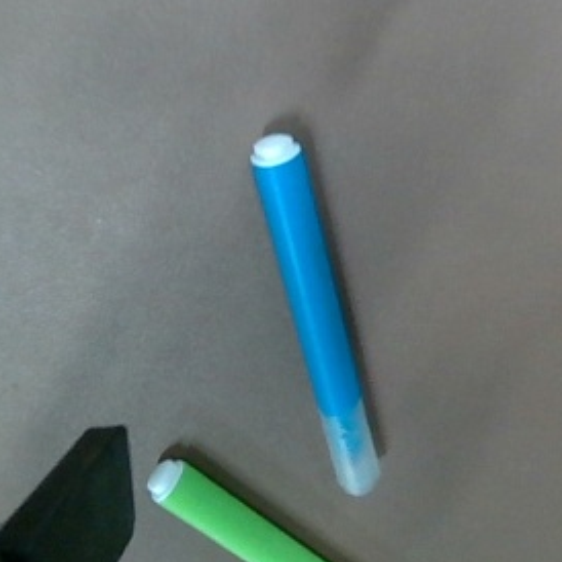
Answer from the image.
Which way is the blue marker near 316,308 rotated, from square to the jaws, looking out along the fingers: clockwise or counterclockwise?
Counterclockwise.

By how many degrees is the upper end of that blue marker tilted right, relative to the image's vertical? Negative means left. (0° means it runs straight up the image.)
-15

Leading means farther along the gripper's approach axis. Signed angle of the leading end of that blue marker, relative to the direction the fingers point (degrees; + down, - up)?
74

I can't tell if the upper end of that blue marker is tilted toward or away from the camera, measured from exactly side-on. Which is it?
Toward the camera.

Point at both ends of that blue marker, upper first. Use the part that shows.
271,134 and 365,493

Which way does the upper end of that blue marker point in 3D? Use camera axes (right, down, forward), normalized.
x=-0.24, y=-0.84, z=-0.48

